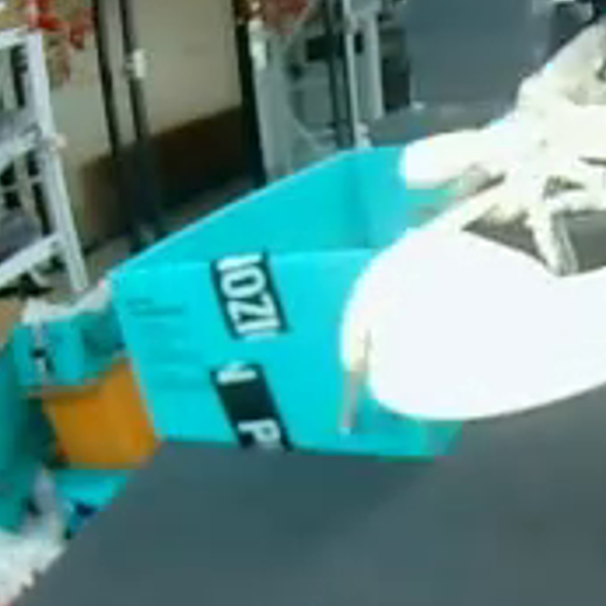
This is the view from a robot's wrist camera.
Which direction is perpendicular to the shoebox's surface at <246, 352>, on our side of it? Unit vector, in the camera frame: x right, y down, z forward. x=-0.52, y=0.38, z=-0.77
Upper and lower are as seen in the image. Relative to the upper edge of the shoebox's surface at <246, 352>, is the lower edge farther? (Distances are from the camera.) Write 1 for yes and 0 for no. 1
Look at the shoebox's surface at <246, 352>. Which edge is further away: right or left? The left edge
